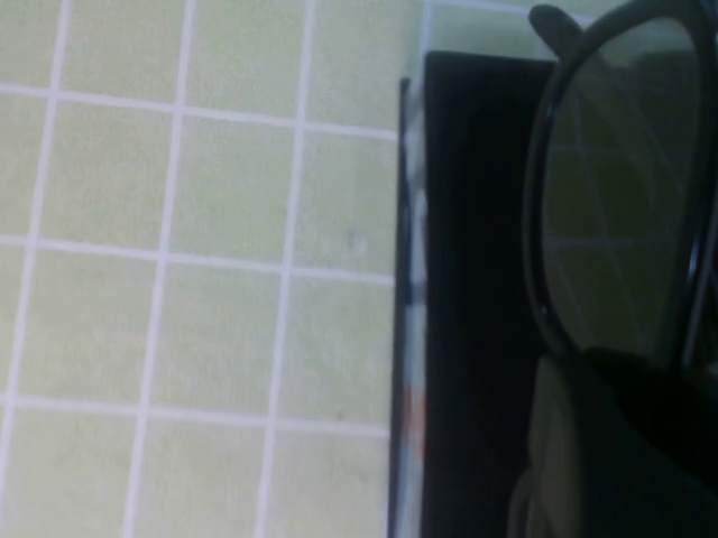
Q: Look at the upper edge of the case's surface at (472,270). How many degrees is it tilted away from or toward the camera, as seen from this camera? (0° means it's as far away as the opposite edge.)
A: away by 10 degrees
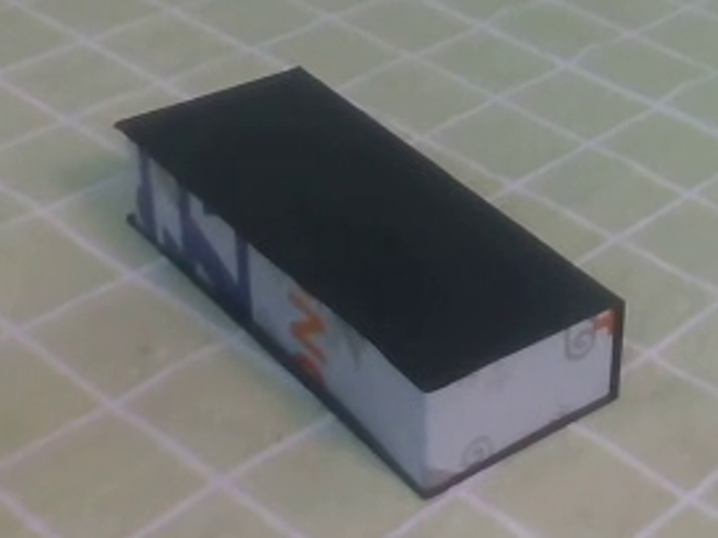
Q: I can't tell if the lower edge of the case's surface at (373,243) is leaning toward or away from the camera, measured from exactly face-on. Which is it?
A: toward
